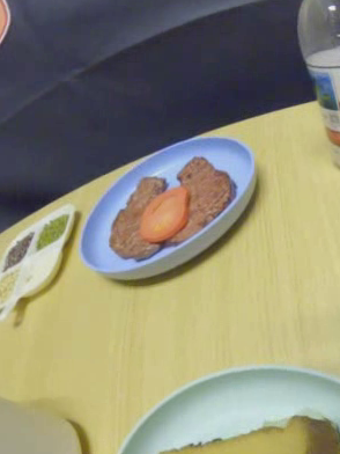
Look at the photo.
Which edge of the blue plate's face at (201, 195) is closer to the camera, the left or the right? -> Right.
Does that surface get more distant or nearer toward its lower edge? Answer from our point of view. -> Nearer.
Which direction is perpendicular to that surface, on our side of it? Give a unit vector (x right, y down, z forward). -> x=-0.51, y=-0.64, z=-0.58
